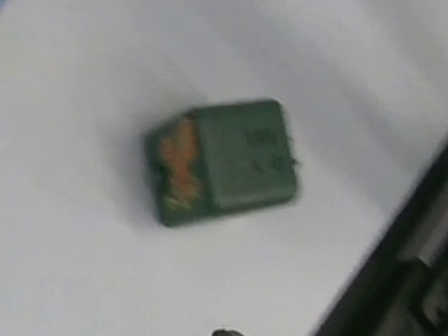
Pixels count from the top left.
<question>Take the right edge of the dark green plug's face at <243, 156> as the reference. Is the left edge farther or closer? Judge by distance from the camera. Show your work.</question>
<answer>Normal (right, down, forward): [0.50, -0.24, -0.83]
Result: closer</answer>
